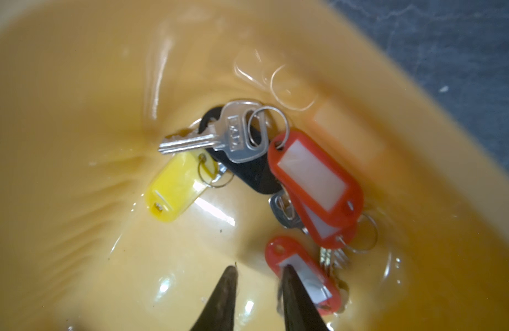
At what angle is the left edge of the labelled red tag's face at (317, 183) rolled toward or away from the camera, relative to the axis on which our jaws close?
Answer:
1 degree away
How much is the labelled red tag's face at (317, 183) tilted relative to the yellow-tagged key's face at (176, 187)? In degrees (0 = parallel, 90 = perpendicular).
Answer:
18 degrees
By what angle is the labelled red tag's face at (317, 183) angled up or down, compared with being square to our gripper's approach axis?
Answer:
24 degrees up
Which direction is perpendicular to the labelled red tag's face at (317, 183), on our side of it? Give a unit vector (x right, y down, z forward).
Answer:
x=-0.06, y=0.05, z=-1.00
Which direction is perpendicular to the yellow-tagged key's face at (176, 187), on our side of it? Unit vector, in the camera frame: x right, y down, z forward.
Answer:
x=0.00, y=0.35, z=-0.94
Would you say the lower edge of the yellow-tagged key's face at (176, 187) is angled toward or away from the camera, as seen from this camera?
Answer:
Away
